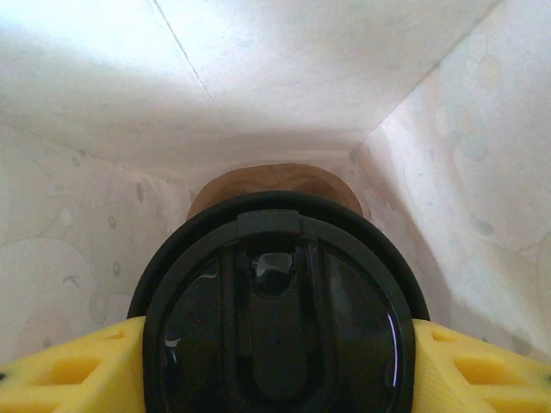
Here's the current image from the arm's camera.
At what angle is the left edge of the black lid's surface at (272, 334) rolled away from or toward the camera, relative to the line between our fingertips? 4° toward
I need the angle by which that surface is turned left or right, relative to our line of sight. 3° right
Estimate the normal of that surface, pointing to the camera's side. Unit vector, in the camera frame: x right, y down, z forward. [0.06, -0.32, -0.95]
